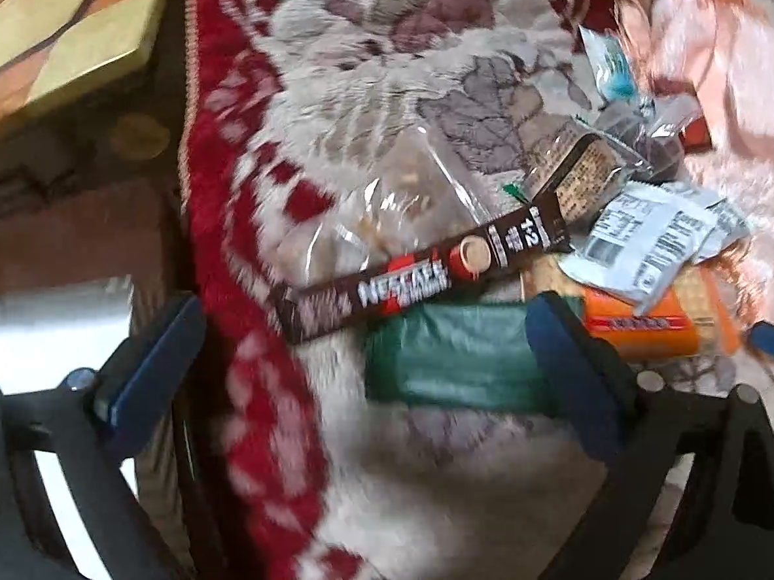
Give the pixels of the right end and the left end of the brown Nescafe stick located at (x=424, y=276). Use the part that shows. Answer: (x=565, y=217) and (x=279, y=324)
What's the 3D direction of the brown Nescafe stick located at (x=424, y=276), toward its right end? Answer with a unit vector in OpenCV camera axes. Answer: [0.93, -0.33, 0.16]
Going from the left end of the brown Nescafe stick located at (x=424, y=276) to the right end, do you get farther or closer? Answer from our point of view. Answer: farther
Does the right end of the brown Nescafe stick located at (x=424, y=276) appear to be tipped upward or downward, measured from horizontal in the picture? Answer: upward
